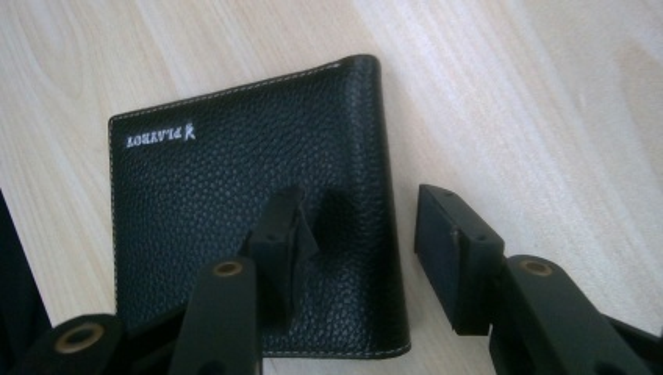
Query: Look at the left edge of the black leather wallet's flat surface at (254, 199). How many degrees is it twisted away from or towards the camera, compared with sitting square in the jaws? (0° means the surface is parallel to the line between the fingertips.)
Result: 15 deg away from the camera
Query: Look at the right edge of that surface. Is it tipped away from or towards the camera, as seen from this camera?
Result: towards the camera
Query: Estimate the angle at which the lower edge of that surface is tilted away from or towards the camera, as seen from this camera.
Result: 0 deg
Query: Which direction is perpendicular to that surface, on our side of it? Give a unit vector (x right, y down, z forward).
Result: x=-0.26, y=-0.02, z=-0.97
